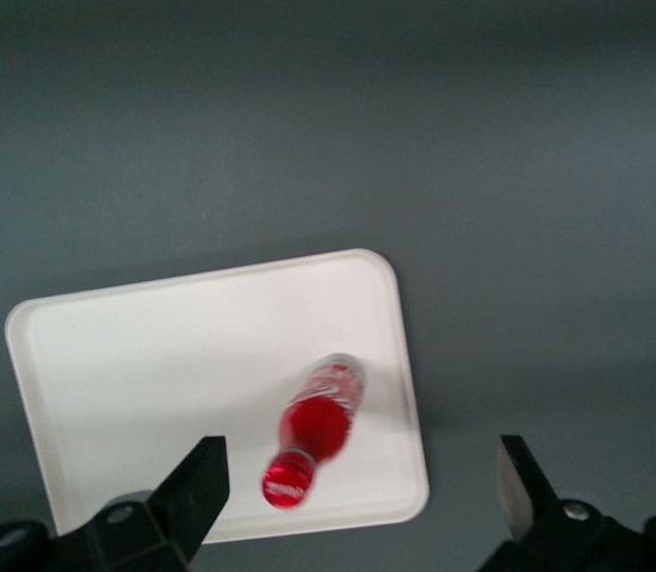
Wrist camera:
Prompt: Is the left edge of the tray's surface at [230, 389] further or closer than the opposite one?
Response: further

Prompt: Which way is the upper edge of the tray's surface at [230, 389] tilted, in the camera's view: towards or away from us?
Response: towards

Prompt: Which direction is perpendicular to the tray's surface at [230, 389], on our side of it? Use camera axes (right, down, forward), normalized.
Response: [-0.17, 0.12, -0.98]

